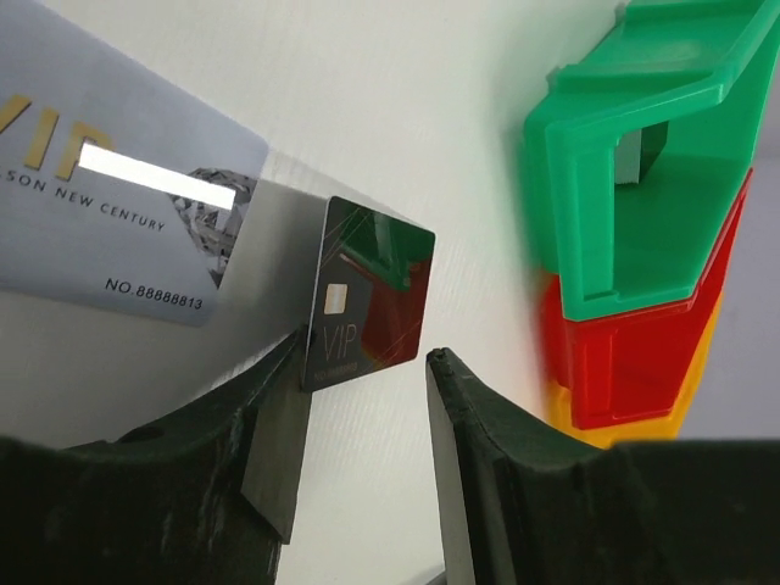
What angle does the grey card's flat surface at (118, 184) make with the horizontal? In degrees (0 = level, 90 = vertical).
0 degrees
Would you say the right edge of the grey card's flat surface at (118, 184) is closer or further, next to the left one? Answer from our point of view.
Further
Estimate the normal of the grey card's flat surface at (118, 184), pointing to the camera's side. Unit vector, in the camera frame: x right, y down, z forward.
x=0.74, y=0.25, z=-0.62
